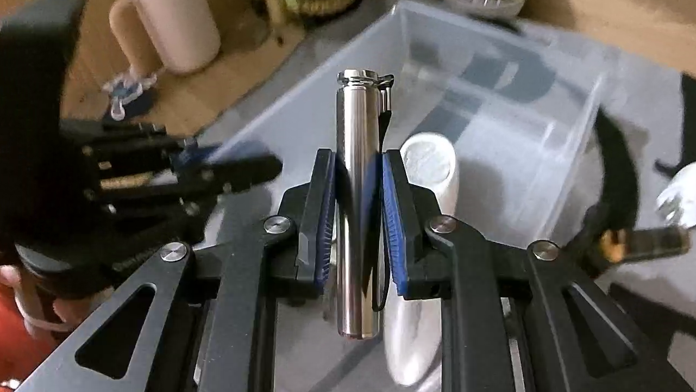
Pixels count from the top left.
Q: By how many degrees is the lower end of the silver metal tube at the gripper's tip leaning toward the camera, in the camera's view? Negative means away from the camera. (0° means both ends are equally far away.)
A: -5
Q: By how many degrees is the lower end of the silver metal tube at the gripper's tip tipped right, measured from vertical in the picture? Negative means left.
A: -1
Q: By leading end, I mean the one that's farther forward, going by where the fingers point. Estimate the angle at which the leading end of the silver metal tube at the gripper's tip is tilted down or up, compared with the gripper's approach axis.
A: up by 58 degrees
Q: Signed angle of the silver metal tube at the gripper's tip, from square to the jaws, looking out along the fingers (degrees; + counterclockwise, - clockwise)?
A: -1
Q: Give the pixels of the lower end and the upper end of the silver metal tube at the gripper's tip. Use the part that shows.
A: (356, 338) and (360, 69)
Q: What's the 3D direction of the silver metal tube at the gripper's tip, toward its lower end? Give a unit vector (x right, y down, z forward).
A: [-0.01, 1.00, 0.05]
